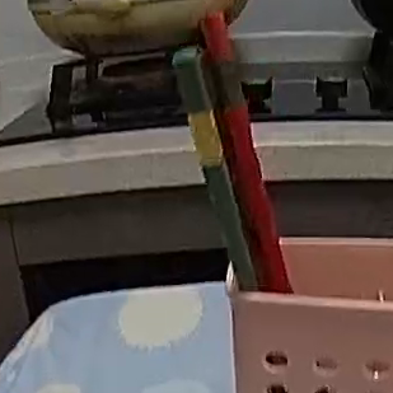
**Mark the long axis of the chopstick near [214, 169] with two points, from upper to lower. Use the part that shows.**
[182, 47] and [249, 291]

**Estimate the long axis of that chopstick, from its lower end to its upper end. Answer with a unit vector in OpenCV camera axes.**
(-0.25, -0.78, -0.57)

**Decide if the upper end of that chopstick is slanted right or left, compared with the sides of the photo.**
left

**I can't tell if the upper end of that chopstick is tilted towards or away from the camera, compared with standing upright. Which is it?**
towards

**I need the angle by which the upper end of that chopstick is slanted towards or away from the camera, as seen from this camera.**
34 degrees towards

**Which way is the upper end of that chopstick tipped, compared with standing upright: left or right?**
left

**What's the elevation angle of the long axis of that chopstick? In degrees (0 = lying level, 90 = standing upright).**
69 degrees

